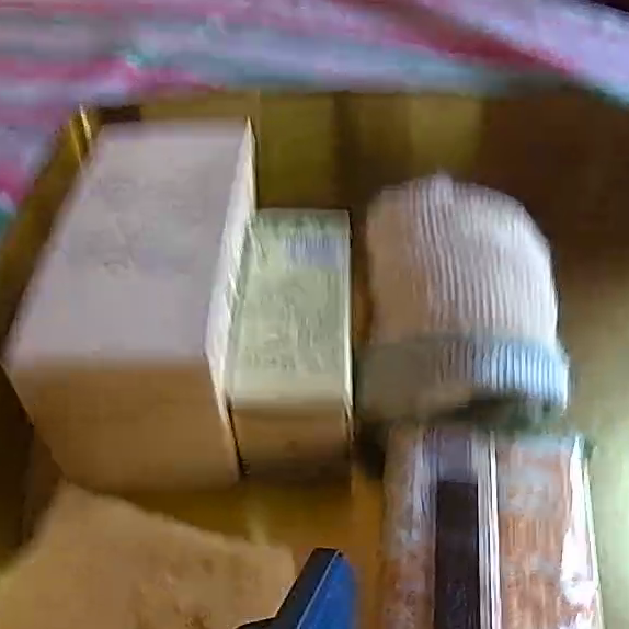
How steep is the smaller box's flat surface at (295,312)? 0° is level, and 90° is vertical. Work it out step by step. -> Normal (right, down, forward): x=0.02, y=-0.69, z=-0.72
Up: x=0.00, y=-0.68, z=-0.74
Result: 2 degrees
